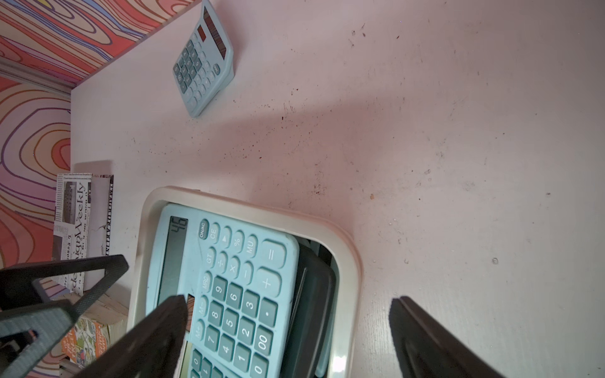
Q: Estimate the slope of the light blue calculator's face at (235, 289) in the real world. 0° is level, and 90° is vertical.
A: 2 degrees.
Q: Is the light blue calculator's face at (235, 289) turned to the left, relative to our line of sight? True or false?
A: True.
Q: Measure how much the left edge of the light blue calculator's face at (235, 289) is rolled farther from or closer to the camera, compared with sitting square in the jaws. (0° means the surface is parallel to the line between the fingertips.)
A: 26 degrees farther from the camera.
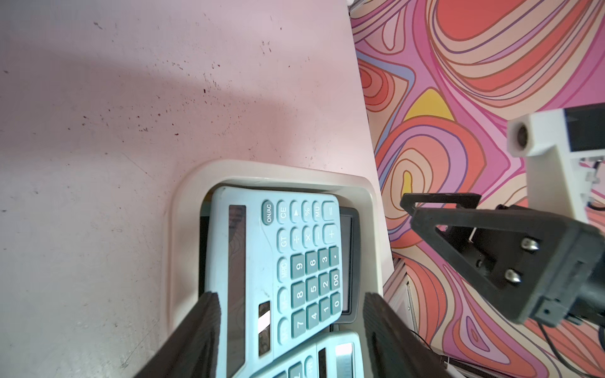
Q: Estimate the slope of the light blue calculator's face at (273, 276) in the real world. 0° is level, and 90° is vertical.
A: 1 degree.
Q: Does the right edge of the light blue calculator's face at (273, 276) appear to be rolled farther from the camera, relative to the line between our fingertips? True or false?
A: True.
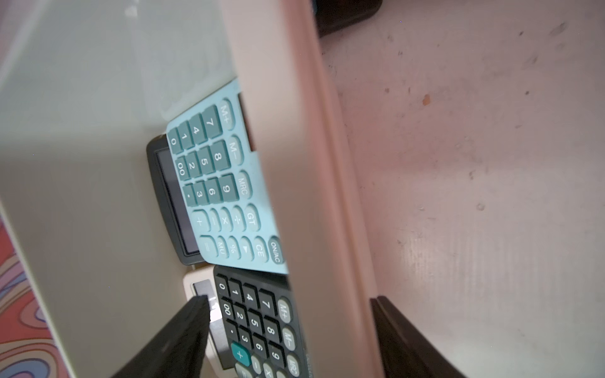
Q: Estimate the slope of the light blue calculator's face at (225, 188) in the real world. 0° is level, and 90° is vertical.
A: 3 degrees.
